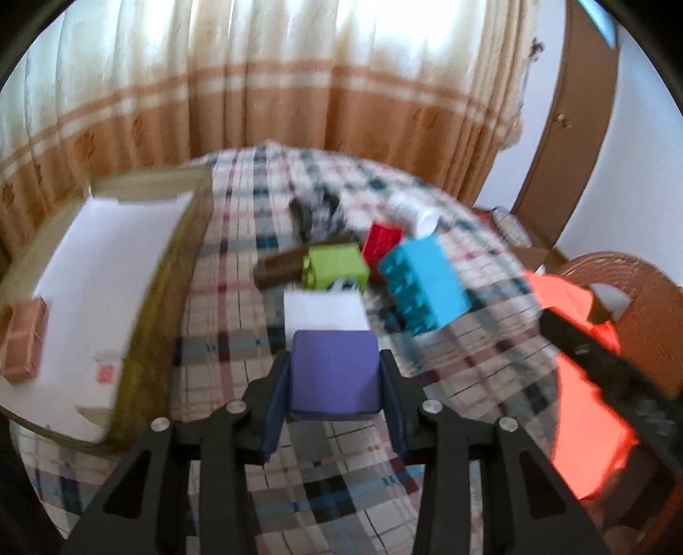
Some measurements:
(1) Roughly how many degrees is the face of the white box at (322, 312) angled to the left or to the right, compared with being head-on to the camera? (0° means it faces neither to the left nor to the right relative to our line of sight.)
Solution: 7° right
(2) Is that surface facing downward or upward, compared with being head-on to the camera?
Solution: Up
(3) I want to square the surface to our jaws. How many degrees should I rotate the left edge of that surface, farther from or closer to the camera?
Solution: Turn it 7° farther from the camera
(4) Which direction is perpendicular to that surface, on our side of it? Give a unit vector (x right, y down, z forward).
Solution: x=0.15, y=-0.70, z=-0.69
